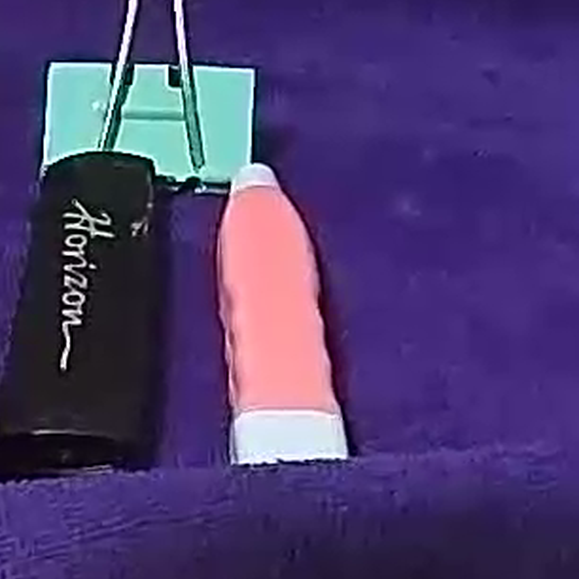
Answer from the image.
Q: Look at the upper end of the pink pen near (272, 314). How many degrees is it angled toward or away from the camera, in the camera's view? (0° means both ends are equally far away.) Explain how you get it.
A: Ends: upper (258, 164); lower (284, 464)
Axis, lower to upper (right, down, forward): (-0.06, -0.59, 0.81)
Result: Away from the camera by 54 degrees.
